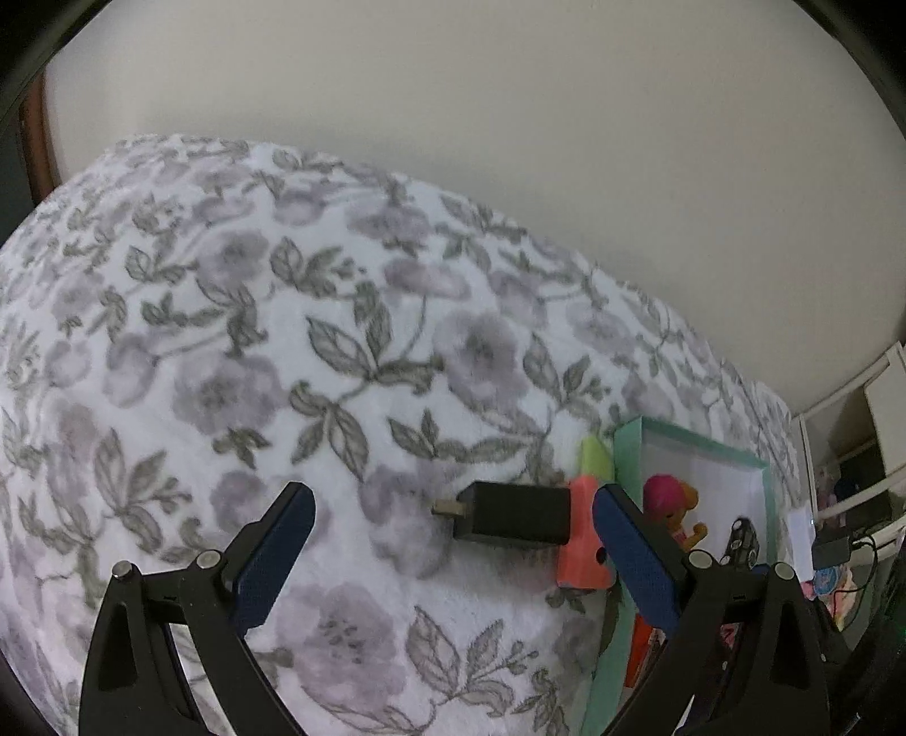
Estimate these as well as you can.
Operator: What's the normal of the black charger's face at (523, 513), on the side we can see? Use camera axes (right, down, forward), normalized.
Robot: (0.17, -0.50, -0.85)
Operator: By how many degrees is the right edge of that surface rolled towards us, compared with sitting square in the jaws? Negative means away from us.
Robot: -9
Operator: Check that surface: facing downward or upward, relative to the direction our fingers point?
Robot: up
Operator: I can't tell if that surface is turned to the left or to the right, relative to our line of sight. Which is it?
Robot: right
